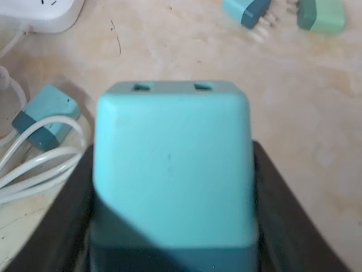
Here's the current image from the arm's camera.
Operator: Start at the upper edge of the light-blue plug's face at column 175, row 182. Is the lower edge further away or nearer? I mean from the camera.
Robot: further away
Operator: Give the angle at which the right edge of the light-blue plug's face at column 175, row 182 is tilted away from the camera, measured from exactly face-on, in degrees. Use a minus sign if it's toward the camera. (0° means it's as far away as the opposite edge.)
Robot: 1
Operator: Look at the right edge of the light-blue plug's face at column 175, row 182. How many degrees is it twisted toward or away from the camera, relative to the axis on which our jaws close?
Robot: 0°
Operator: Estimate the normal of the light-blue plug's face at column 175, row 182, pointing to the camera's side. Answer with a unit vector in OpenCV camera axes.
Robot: [0.04, 0.21, -0.98]
